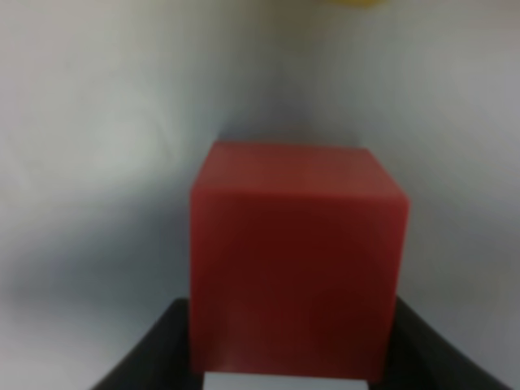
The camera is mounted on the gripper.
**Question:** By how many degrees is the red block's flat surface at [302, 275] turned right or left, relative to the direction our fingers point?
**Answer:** Left by 2 deg

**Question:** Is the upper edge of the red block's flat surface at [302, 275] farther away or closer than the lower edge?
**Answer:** Closer

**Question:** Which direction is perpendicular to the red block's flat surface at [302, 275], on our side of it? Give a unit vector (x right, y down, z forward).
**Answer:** x=0.00, y=0.30, z=-0.95

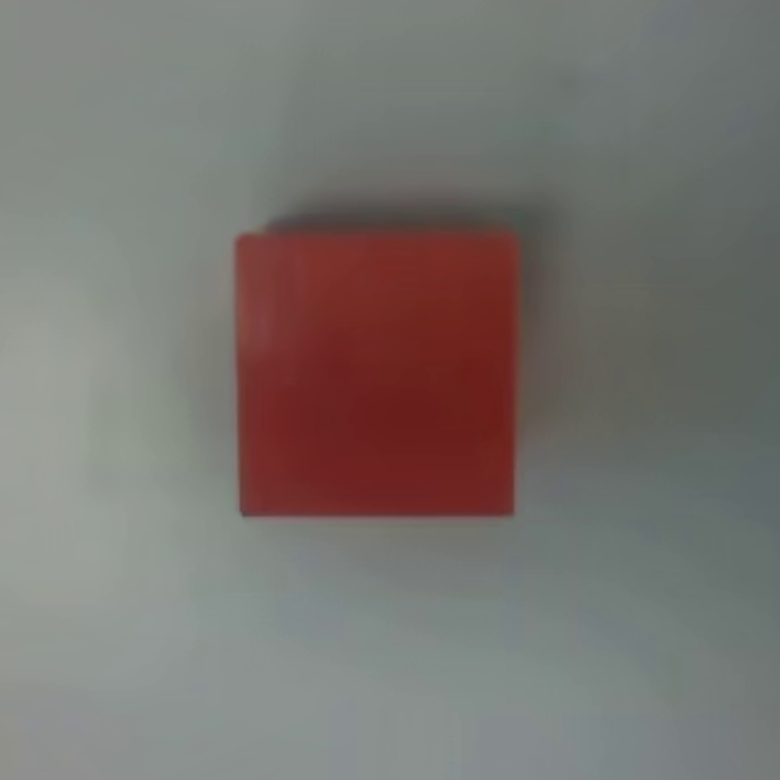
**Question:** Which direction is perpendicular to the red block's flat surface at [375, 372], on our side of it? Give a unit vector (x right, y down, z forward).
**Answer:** x=-0.01, y=0.11, z=-0.99

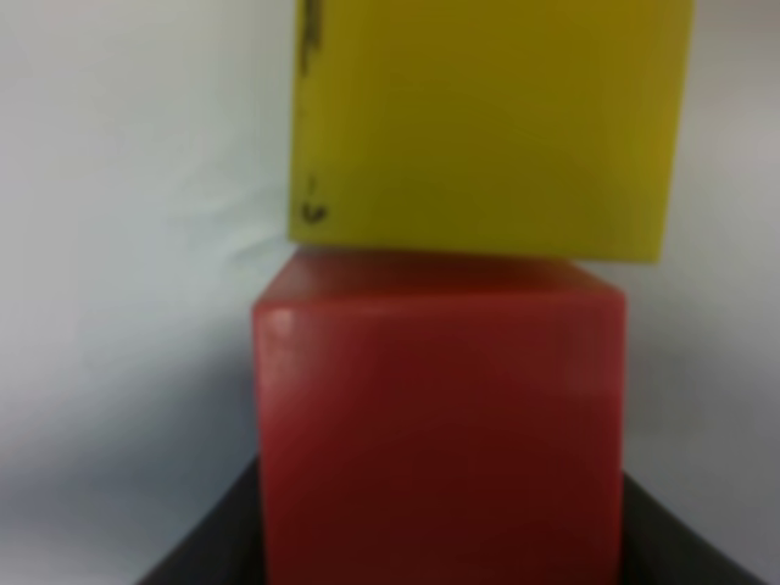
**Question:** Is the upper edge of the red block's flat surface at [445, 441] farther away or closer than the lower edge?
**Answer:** Closer

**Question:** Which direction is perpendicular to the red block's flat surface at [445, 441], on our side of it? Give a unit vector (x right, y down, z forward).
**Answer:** x=0.06, y=0.19, z=-0.98

